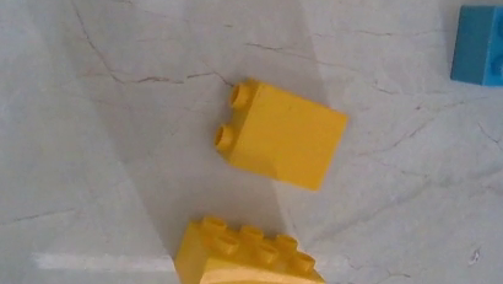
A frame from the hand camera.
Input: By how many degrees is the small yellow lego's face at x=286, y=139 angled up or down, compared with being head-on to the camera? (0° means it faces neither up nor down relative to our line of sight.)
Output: Down by 15°.
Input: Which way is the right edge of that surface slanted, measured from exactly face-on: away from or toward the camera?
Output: Away.
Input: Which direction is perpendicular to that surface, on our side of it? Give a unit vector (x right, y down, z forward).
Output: x=0.30, y=0.25, z=-0.92
